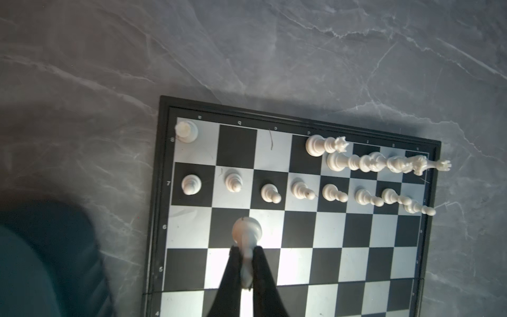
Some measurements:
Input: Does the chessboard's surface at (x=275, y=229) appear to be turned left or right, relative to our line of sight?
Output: right
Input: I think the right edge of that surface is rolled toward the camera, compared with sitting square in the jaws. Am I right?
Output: no
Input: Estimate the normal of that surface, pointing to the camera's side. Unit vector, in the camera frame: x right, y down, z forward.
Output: [0.24, 0.06, -0.97]
